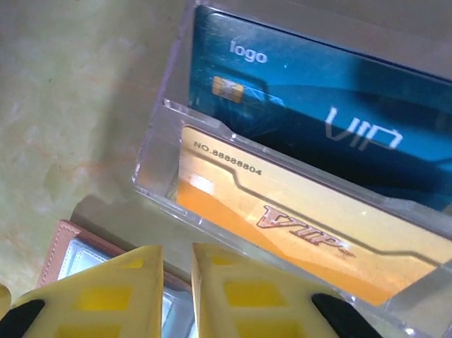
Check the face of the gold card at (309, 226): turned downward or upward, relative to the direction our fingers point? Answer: Down
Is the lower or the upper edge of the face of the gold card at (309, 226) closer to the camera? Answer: Upper
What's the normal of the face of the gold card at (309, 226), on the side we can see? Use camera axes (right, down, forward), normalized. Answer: (-0.41, 0.68, -0.61)
